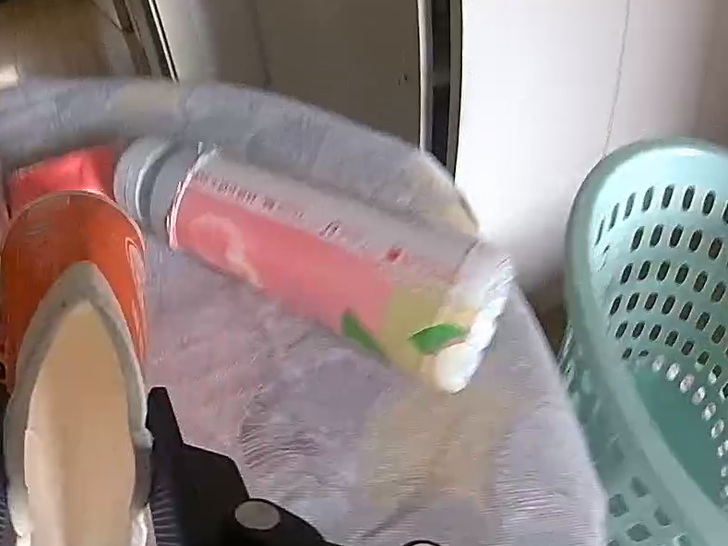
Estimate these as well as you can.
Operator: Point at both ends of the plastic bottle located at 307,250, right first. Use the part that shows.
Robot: 491,339 and 116,169
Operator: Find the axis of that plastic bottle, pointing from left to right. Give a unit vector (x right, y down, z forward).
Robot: x=0.85, y=0.38, z=-0.37
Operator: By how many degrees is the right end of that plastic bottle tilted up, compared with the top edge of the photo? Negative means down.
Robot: -24
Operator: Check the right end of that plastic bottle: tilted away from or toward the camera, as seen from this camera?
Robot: Toward the camera
